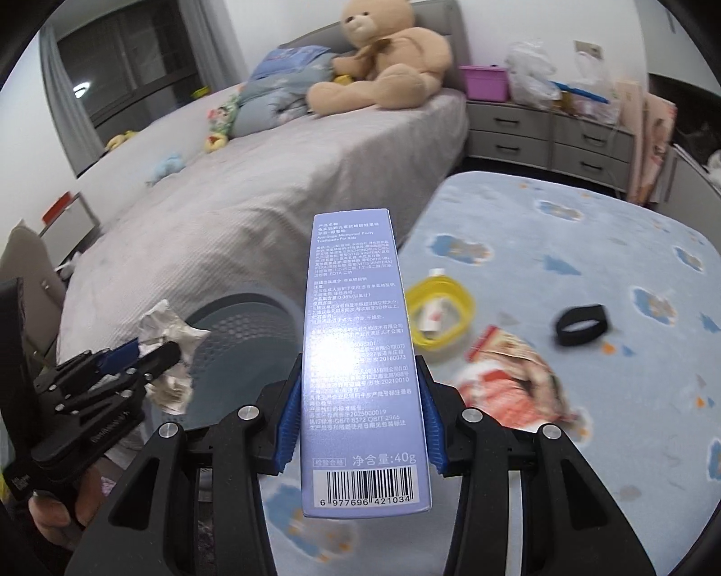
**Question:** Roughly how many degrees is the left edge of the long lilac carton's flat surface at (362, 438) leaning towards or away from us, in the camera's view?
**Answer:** 4 degrees away

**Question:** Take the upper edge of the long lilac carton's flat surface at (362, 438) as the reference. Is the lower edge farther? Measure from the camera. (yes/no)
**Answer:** no

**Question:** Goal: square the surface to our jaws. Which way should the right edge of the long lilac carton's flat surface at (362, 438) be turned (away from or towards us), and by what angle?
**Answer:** turn it 5 degrees away from us

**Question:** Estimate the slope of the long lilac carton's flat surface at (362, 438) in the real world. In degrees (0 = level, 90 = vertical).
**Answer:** 8 degrees

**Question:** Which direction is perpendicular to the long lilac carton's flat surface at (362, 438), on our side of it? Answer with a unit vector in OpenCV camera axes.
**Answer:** x=-0.08, y=-0.68, z=-0.73

